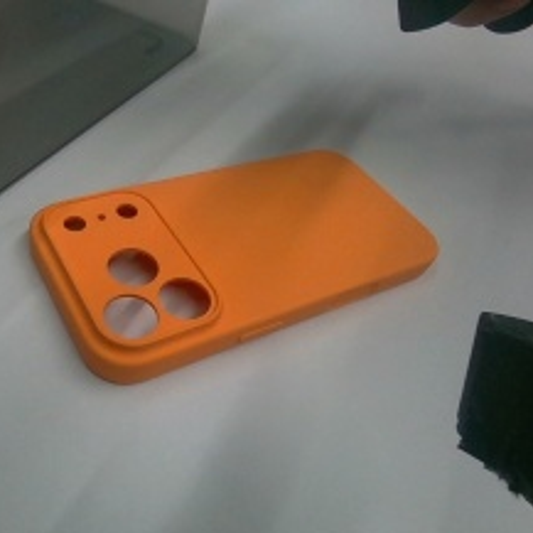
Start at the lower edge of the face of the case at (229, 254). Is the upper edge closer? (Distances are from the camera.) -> Nope.
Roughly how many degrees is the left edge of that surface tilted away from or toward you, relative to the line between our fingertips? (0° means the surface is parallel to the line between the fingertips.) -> 10° toward.
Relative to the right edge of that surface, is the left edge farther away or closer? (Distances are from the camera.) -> Closer.
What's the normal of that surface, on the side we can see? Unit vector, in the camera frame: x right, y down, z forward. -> [0.32, -0.66, -0.68]
